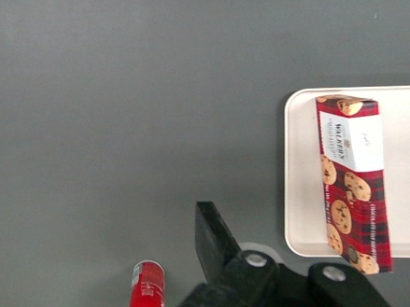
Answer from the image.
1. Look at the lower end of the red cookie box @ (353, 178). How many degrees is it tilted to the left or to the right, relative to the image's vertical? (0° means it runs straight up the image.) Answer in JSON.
{"direction": "right", "degrees": 5}
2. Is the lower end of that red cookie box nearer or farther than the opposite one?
farther
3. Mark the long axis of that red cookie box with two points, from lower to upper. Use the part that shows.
(361, 272) and (346, 94)
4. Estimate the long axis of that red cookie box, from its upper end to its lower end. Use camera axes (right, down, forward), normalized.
x=0.07, y=0.97, z=0.25
